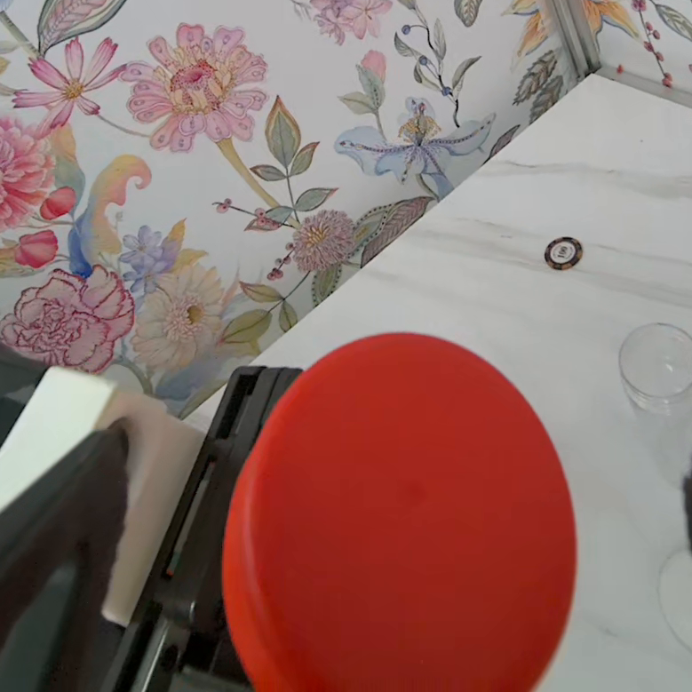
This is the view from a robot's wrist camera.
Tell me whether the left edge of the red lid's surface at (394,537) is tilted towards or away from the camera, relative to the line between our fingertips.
Towards the camera.
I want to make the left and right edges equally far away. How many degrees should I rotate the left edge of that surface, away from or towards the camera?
Turn it away from the camera by 8 deg.
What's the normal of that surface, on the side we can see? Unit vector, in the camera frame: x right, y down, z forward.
(0.07, -0.36, -0.93)
